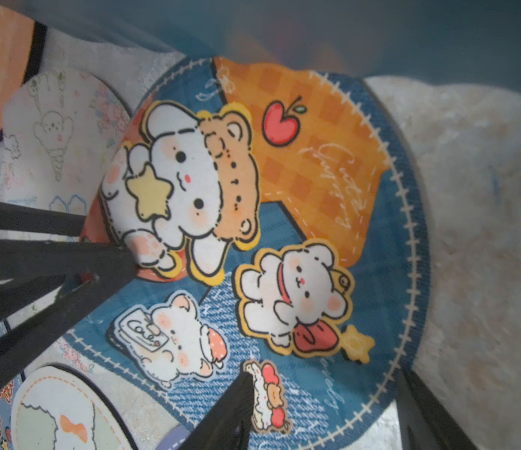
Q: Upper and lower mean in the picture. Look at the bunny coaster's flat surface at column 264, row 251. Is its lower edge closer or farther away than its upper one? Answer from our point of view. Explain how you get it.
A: Normal (right, down, forward): (-0.55, 0.08, -0.83)
Result: farther away
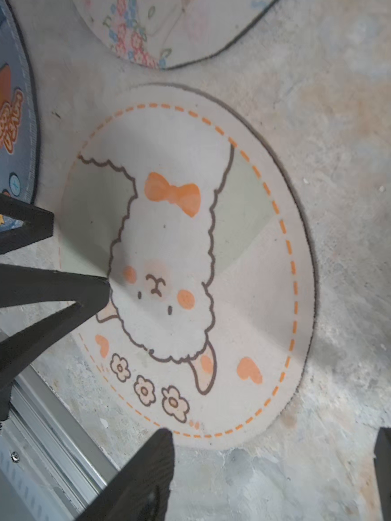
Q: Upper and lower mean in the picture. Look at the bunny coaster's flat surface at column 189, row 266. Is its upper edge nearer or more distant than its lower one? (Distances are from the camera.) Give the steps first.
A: Normal (right, down, forward): (-0.66, 0.16, -0.73)
Result: nearer
